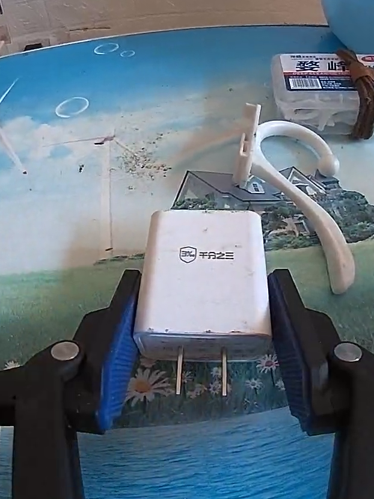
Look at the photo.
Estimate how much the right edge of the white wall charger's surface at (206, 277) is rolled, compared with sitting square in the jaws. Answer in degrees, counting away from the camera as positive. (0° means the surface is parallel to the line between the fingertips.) 1
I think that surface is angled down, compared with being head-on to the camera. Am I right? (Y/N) N
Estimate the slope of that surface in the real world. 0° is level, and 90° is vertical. 4 deg
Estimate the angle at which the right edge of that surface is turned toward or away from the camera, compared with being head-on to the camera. Away by 2 deg
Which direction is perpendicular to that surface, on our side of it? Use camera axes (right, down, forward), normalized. (-0.01, -0.50, -0.86)
